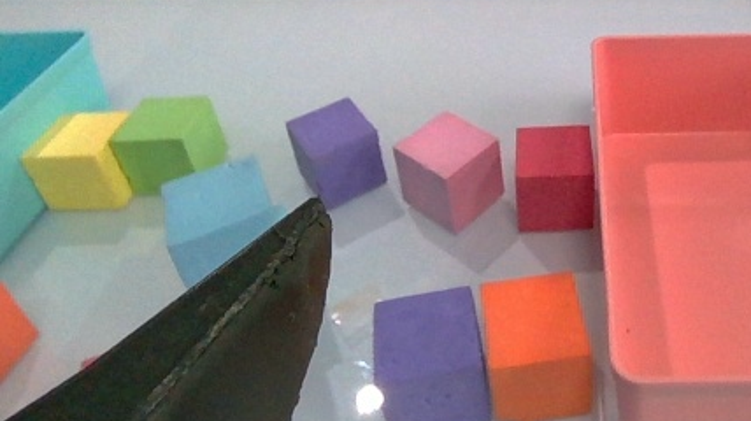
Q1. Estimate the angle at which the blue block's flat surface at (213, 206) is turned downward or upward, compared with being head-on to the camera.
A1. 47° up

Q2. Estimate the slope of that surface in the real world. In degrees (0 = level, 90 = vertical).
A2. 3°

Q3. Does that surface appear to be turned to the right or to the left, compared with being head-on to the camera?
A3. Left

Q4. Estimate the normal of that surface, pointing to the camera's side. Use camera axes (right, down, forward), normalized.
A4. (-0.16, -0.69, -0.71)

